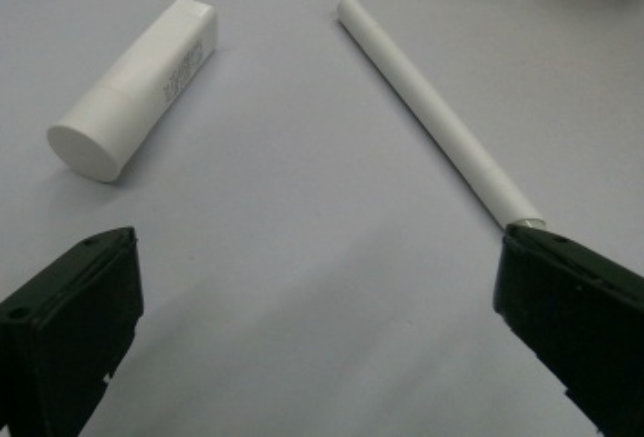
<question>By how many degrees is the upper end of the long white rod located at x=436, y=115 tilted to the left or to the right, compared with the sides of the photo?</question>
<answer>39° left</answer>
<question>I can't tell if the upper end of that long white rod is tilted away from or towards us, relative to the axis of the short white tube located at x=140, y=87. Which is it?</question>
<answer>Towards</answer>
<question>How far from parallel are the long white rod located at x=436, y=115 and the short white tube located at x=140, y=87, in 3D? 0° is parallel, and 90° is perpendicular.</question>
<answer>41°</answer>
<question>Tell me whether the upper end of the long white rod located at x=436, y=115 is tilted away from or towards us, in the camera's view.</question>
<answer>Away</answer>
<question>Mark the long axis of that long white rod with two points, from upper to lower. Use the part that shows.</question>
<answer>x=342, y=0 and x=531, y=234</answer>
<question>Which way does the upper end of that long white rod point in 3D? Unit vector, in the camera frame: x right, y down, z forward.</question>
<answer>x=-0.43, y=-0.81, z=0.40</answer>
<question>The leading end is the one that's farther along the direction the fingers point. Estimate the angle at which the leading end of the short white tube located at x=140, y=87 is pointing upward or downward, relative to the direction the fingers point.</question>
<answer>38° up</answer>
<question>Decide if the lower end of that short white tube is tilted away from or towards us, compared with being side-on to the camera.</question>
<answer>Towards</answer>
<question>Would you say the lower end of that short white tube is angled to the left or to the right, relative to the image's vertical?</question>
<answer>Left</answer>
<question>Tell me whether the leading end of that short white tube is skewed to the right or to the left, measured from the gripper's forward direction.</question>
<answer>Right</answer>
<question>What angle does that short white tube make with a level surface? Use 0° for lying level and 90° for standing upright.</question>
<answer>1°</answer>
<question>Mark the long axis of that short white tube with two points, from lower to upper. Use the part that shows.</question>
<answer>x=72, y=169 and x=209, y=5</answer>
